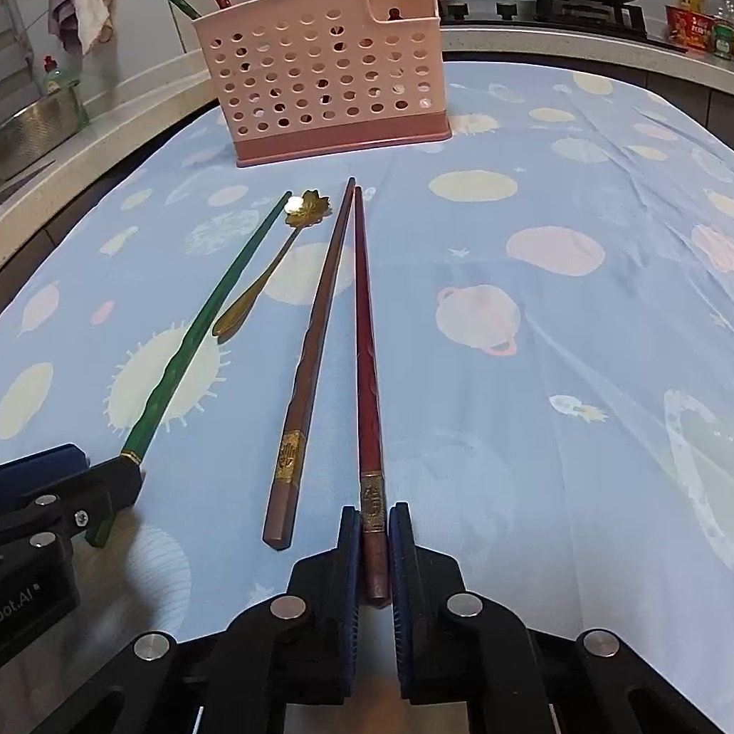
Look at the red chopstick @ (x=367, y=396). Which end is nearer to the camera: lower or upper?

the lower end

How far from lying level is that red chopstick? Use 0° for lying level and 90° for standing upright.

2°

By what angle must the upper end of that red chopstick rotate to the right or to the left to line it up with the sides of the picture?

turn it 3° to the right

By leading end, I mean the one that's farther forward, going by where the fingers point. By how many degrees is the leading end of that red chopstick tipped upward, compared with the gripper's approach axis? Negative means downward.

38

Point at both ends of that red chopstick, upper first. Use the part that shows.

(x=358, y=185) and (x=378, y=607)

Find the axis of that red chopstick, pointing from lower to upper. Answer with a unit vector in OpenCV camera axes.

(-0.03, -0.73, 0.69)

